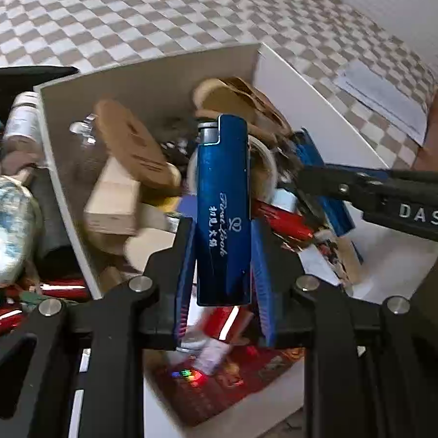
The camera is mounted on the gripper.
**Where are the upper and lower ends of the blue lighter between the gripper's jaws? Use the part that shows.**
x=222, y=114 and x=223, y=306

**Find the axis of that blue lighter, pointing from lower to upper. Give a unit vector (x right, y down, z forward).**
[0.00, -1.00, -0.02]

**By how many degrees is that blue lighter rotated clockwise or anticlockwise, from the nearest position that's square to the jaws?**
1 degree anticlockwise

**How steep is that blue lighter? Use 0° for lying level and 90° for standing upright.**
23 degrees

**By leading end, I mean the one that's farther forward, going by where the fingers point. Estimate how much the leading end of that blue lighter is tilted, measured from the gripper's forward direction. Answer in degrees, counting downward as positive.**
-63

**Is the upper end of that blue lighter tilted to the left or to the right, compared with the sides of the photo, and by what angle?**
0 degrees

